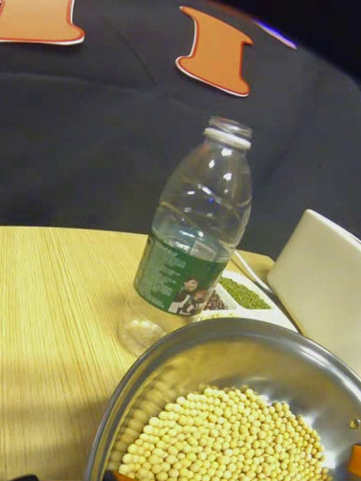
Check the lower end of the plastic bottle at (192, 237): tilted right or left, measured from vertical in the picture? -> Left.
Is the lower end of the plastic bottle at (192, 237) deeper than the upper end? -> Yes.
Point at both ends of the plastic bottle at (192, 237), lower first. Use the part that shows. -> (133, 354) and (232, 121)
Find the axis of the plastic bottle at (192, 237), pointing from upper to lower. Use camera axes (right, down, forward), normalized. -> (-0.37, 0.91, 0.20)
